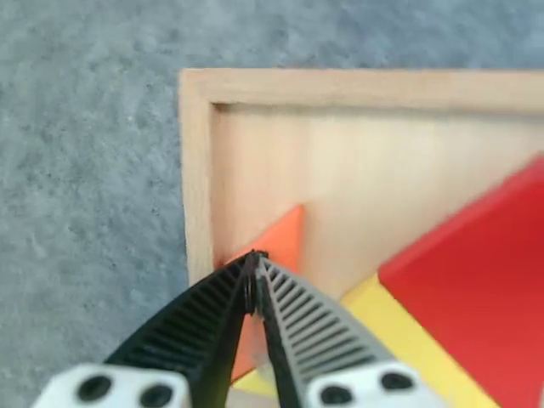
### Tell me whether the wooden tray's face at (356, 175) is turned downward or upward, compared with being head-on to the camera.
down

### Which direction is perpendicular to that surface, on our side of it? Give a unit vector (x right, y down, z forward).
(-0.24, 0.29, -0.93)

